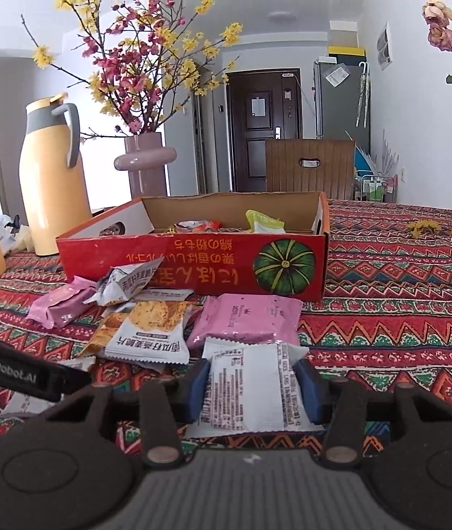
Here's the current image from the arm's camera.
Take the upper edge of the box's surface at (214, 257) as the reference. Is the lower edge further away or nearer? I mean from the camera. Further away
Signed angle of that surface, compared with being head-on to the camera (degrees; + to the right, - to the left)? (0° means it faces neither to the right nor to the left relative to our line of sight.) -19
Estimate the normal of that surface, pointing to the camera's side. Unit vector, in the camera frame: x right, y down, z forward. x=-0.26, y=0.45, z=-0.86
